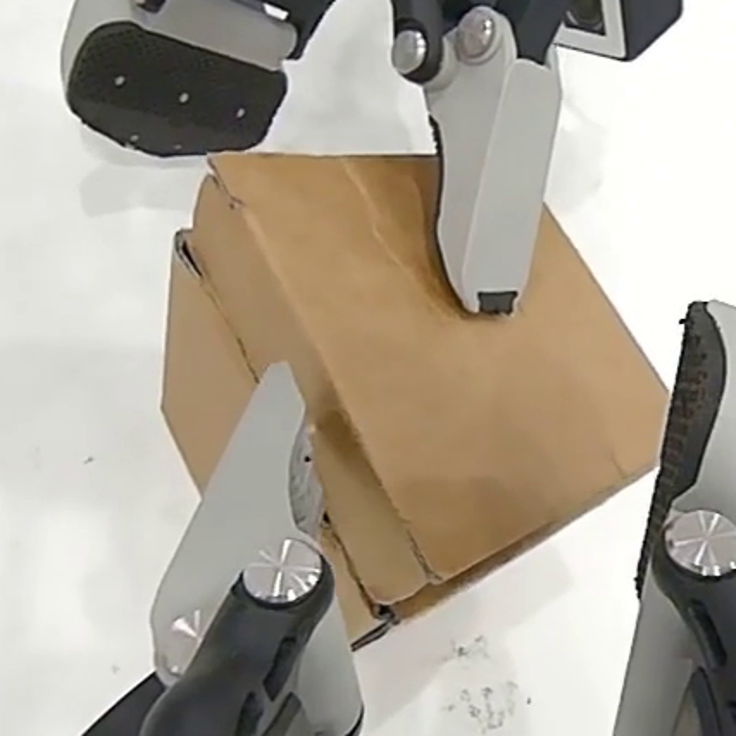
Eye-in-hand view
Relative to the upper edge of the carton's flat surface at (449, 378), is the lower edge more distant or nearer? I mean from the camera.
Nearer.
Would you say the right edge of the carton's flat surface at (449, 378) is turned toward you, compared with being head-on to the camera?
Nope.
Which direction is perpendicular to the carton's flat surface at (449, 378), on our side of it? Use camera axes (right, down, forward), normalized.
(0.36, -0.47, -0.81)
